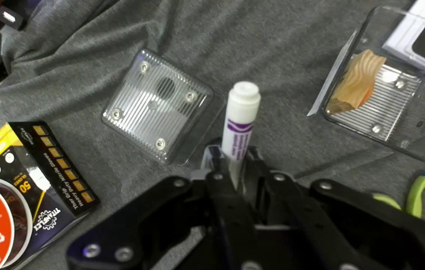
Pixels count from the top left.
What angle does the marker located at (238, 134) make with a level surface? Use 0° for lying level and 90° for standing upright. 43 degrees.
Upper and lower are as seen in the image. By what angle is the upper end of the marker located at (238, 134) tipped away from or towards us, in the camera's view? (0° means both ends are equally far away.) Towards by 45 degrees.
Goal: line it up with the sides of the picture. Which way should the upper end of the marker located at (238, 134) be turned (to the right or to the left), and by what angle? Turn it left by 7 degrees.
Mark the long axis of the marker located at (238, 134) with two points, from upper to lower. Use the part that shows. (244, 81) and (231, 187)
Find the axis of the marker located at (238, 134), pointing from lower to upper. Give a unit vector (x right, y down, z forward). [0.03, -0.72, -0.69]
